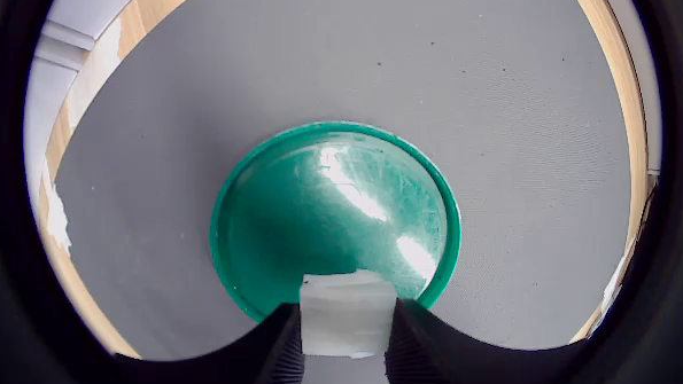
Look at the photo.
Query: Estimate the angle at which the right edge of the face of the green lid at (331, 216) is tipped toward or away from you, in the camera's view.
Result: away by 1 deg
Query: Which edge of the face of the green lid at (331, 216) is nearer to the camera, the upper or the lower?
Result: upper
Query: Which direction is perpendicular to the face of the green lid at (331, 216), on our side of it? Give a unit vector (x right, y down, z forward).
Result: x=0.05, y=0.14, z=-0.99
